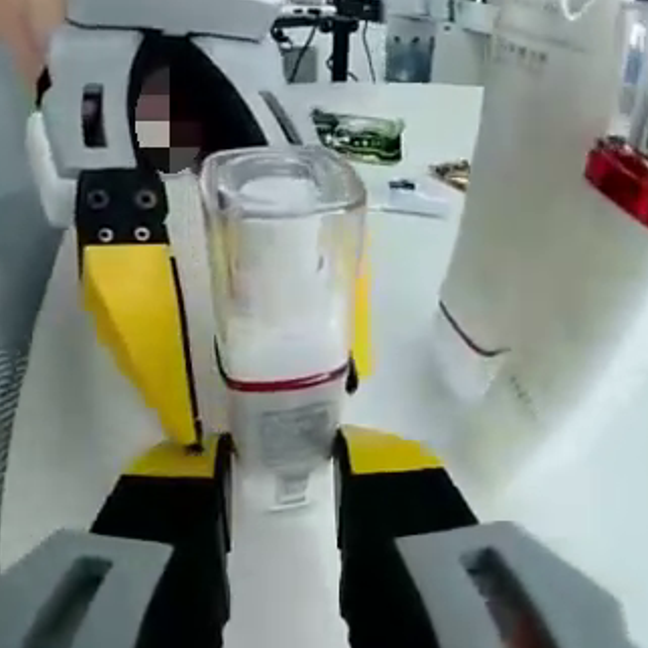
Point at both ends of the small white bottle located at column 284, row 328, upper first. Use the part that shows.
column 286, row 146 and column 282, row 507

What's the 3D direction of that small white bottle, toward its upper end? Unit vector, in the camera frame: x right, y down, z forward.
[0.05, -0.83, -0.56]

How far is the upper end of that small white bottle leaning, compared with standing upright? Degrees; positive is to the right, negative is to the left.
0

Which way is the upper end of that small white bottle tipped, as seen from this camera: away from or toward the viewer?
toward

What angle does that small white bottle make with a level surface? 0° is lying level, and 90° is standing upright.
80 deg

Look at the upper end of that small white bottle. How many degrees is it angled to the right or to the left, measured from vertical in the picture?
right by 1 deg

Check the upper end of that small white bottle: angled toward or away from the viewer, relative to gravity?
away

